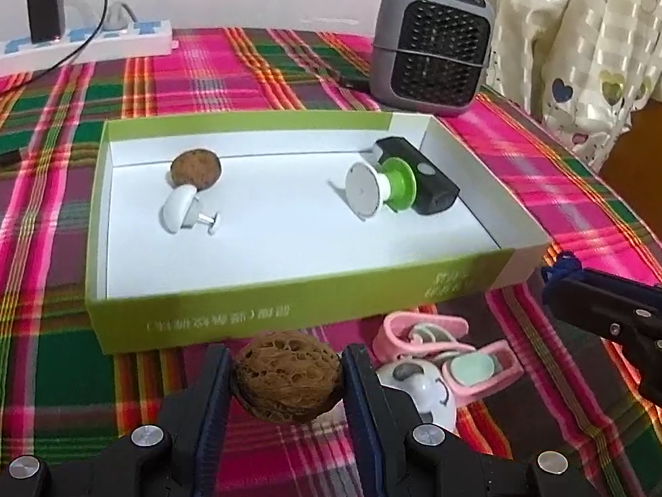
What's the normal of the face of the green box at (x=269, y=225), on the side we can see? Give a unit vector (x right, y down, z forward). [0.21, -0.70, -0.69]
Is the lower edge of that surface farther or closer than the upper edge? Closer.
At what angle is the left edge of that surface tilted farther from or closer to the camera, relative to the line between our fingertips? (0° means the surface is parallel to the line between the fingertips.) Closer by 7°.
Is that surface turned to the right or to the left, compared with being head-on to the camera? Right.
